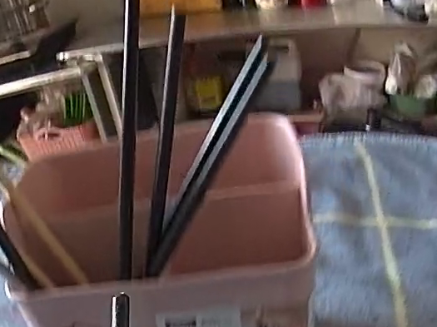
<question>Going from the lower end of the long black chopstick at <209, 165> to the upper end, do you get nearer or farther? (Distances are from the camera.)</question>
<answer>Nearer.</answer>
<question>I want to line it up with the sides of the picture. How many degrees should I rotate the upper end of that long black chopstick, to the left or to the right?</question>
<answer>Turn it 28 degrees left.</answer>
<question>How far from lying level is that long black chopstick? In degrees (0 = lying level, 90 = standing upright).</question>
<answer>55 degrees.</answer>
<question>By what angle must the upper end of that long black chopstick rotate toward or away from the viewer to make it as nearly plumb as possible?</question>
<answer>Turn it 5 degrees away from the viewer.</answer>
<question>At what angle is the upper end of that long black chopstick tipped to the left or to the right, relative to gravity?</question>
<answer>35 degrees right.</answer>
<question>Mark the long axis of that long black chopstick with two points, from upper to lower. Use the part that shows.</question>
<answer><268, 54> and <150, 277></answer>
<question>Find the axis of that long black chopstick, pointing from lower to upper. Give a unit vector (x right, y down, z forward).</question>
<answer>[0.44, -0.81, -0.39]</answer>
